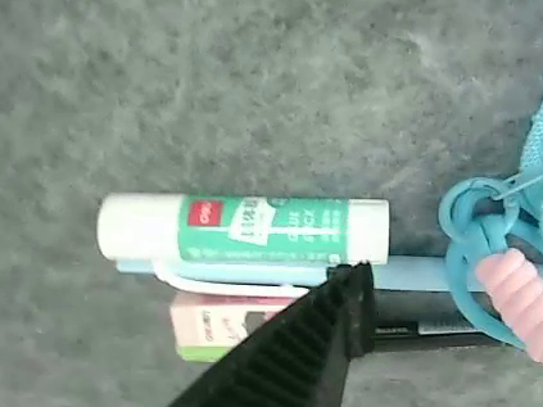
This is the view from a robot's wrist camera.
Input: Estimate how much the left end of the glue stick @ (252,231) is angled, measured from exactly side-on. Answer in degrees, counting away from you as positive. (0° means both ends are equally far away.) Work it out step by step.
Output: Ends: left (97,228); right (387,233)
Axis, right to left (right, down, forward): x=-0.99, y=-0.02, z=0.16
Result: 11
